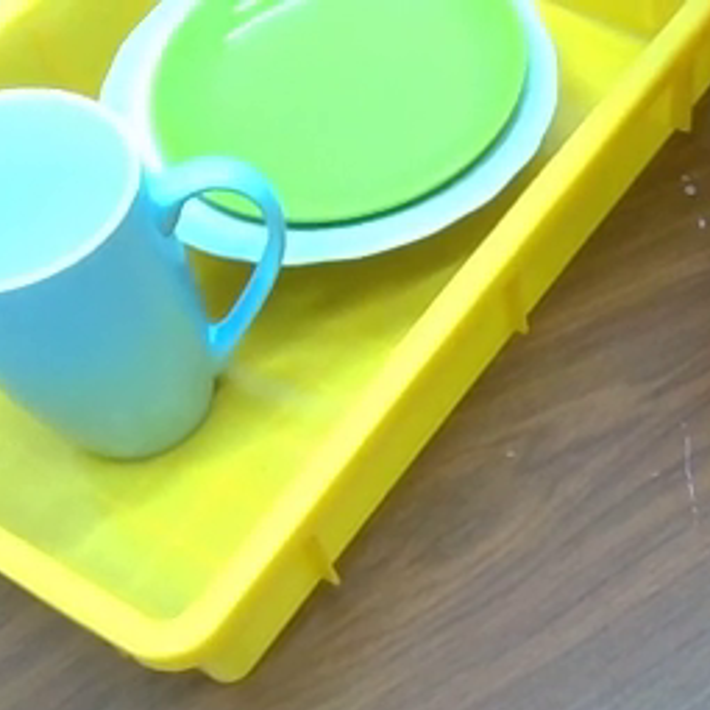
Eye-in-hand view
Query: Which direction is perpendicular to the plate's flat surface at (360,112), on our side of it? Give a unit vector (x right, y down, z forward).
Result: [-0.24, -0.59, -0.77]
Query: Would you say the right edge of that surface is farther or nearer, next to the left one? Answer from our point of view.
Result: nearer
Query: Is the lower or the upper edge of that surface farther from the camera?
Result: upper
